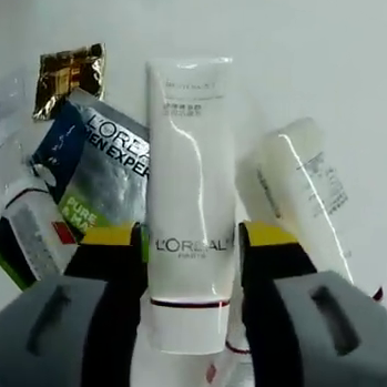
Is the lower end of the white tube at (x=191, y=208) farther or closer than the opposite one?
Closer.
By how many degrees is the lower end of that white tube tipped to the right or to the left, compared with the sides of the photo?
0°.
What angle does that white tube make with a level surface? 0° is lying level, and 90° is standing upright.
9°.
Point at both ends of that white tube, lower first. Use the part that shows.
(x=190, y=355) and (x=192, y=56)
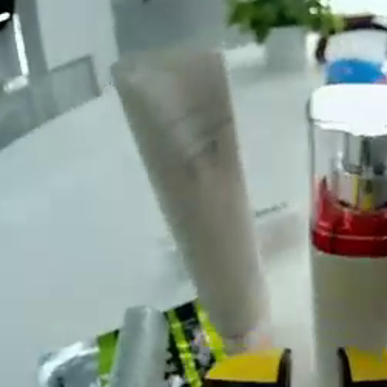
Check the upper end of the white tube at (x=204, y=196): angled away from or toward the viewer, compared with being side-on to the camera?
Toward.
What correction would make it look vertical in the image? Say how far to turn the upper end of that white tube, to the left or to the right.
Turn it right by 14°.
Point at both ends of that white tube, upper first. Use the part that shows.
(x=173, y=45) and (x=250, y=345)
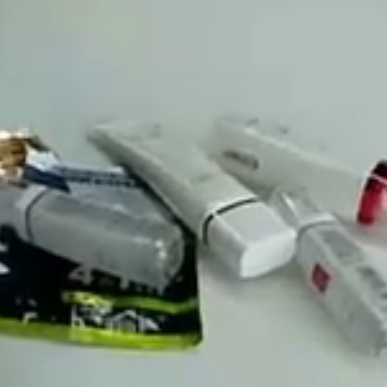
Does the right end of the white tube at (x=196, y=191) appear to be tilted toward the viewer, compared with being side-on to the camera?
Yes.
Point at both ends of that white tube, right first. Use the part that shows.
(x=285, y=266) and (x=110, y=112)
